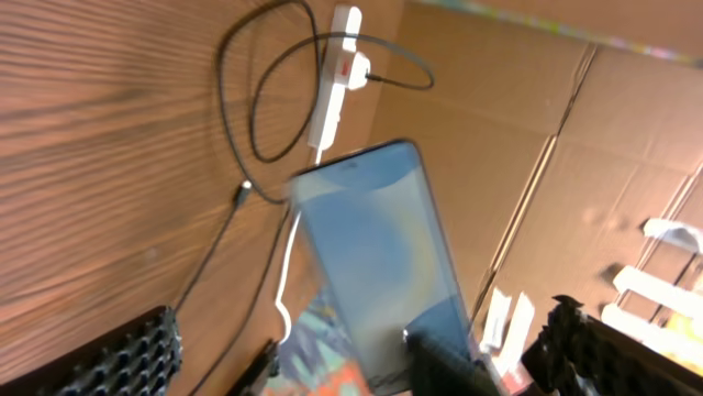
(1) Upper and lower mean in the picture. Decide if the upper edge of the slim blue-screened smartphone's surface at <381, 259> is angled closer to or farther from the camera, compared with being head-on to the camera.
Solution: closer to the camera
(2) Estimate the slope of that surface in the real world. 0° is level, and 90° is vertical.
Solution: 72 degrees
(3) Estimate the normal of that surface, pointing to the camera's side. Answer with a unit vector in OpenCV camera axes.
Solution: (0.05, 0.21, -0.98)
